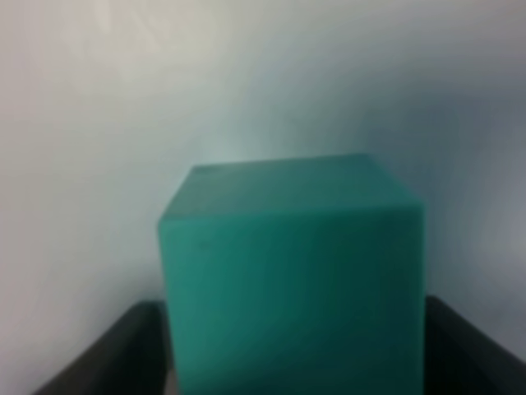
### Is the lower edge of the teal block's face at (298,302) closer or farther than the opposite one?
Farther.

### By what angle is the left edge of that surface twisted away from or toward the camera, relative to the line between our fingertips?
Toward by 3 deg.

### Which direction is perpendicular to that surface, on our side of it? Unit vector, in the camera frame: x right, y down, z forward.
(0.06, 0.28, -0.96)

